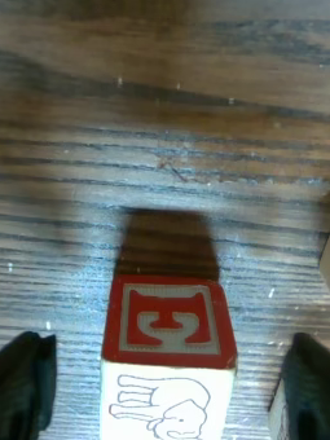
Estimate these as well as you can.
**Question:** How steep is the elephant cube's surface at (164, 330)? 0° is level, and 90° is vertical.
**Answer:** 88°

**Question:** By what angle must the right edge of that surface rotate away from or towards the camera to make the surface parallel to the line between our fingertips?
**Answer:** turn it 2° towards the camera

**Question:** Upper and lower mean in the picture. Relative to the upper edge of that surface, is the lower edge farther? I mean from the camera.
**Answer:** nope

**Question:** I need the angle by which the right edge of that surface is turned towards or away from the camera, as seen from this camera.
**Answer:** 4° away from the camera

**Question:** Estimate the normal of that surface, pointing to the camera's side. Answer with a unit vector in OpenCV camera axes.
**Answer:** x=0.05, y=-0.84, z=-0.54

